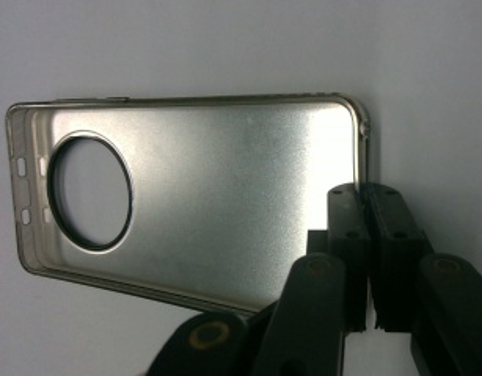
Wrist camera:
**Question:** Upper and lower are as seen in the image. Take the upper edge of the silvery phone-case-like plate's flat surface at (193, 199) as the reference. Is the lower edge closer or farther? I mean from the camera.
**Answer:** Farther.

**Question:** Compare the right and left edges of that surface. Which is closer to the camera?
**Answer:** The right edge.

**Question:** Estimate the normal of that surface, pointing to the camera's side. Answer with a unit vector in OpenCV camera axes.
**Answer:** [-0.58, 0.13, -0.80]

